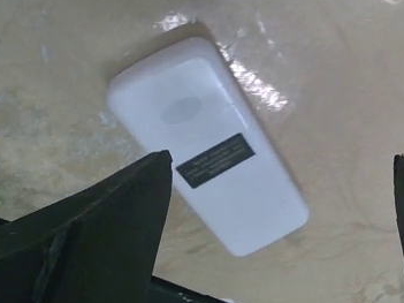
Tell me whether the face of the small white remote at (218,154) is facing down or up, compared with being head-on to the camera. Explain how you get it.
Normal (right, down, forward): (0.11, 0.56, -0.82)
Result: Down
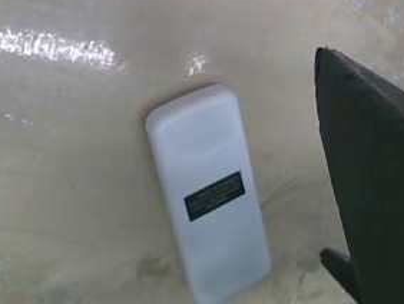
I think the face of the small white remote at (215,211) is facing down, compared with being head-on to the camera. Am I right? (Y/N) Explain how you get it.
Normal (right, down, forward): (0.42, 0.45, -0.79)
Result: Y
